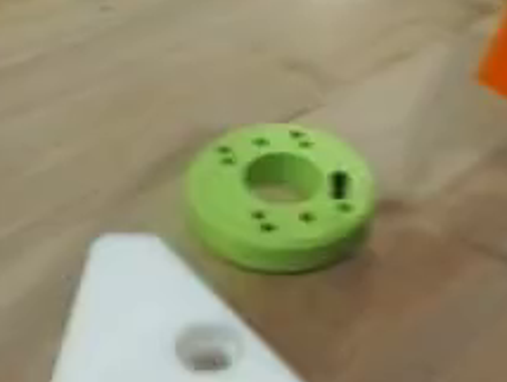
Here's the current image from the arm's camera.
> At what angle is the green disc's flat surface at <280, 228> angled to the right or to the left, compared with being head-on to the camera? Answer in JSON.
{"direction": "right", "degrees": 3}
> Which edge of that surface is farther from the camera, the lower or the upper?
Upper
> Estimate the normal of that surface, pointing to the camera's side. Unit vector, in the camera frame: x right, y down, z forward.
x=0.02, y=-0.74, z=-0.68
